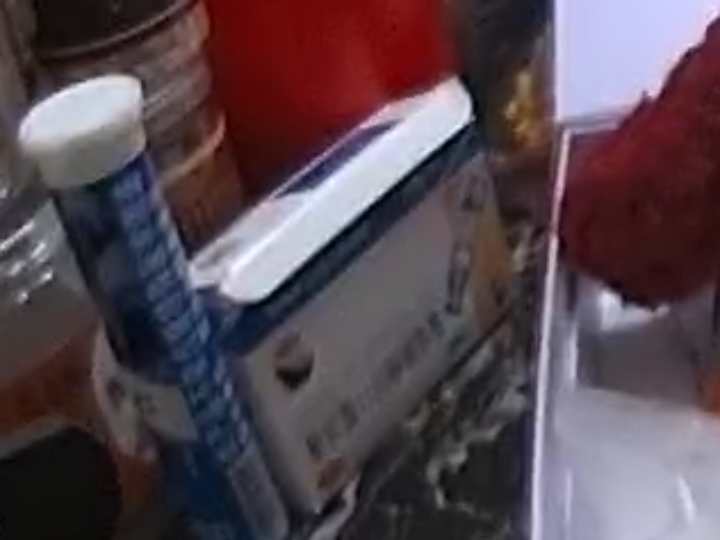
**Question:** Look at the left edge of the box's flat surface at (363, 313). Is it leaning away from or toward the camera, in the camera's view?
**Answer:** Toward.

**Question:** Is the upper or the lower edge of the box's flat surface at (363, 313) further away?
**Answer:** Lower.

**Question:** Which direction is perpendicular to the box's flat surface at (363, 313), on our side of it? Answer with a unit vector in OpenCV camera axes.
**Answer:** [0.71, 0.16, -0.68]

